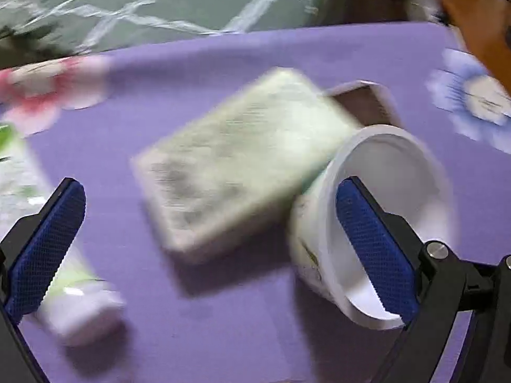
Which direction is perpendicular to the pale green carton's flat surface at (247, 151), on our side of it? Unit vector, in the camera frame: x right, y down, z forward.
x=-0.25, y=-0.37, z=-0.89
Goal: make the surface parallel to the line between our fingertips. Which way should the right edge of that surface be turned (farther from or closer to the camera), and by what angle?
turn it farther from the camera by 23°
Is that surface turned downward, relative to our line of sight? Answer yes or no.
no
